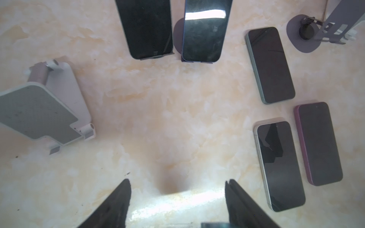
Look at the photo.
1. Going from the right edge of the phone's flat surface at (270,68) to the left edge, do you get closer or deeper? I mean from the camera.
Closer
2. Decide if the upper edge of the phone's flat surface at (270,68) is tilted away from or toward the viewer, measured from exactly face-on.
Away from the viewer
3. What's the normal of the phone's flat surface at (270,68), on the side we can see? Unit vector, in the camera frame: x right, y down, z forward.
[0.13, -0.11, -0.99]
